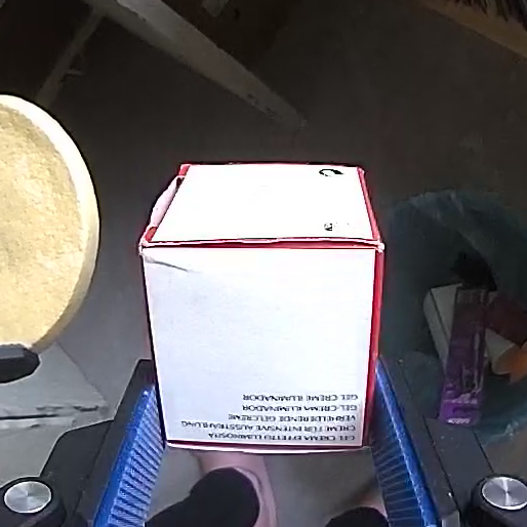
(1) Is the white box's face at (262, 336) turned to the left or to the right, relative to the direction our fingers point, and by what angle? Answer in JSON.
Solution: {"direction": "left", "degrees": 4}
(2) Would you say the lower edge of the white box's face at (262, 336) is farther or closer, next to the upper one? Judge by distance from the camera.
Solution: farther
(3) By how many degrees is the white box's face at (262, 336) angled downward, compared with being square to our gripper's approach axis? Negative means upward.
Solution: 7
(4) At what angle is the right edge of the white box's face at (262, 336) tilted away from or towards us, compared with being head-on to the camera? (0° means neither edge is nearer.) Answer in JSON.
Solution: {"direction": "towards", "degrees": 4}
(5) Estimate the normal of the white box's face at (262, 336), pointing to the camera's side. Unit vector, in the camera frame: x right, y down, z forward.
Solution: x=-0.06, y=0.44, z=-0.90
